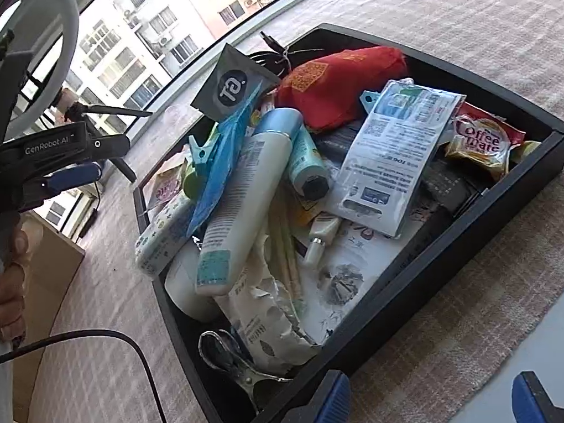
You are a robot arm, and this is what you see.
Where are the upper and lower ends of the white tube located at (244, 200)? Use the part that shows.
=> (290, 107) and (210, 298)
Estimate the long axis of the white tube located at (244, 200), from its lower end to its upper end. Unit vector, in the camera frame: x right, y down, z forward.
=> [0.30, -0.85, 0.44]
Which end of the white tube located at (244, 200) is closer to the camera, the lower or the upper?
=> Lower.
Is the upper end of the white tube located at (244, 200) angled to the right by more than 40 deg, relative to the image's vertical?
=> No.
